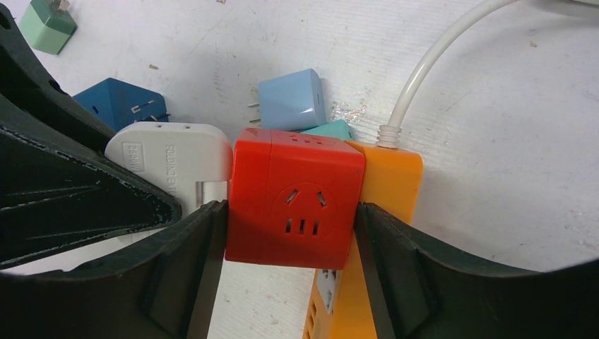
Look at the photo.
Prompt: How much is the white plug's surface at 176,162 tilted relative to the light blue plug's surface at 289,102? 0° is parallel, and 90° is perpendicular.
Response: 39°

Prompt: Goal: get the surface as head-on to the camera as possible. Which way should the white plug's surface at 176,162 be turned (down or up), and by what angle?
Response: turn it 18° up

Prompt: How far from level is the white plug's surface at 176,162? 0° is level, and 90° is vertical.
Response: 38°

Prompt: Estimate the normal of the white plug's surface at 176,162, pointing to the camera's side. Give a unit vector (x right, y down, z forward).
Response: [0.22, 0.32, -0.92]

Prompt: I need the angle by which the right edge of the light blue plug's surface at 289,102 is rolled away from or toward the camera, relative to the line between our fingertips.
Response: 20° toward

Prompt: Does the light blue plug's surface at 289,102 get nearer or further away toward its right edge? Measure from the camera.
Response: nearer

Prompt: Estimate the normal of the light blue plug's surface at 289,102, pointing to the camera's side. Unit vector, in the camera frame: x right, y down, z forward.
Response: [-0.33, -0.04, -0.94]

